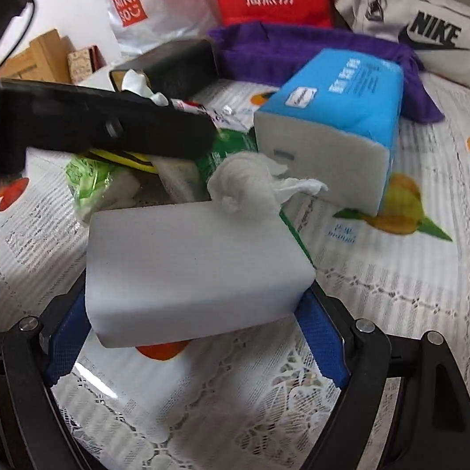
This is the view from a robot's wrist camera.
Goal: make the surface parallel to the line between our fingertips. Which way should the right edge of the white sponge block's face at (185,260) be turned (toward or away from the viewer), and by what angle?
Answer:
turn it toward the viewer by 3°
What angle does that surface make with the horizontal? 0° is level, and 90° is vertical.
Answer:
18°
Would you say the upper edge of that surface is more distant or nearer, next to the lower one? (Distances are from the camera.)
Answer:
more distant
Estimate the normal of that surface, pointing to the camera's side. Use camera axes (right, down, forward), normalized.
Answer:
x=0.14, y=-0.73, z=-0.67
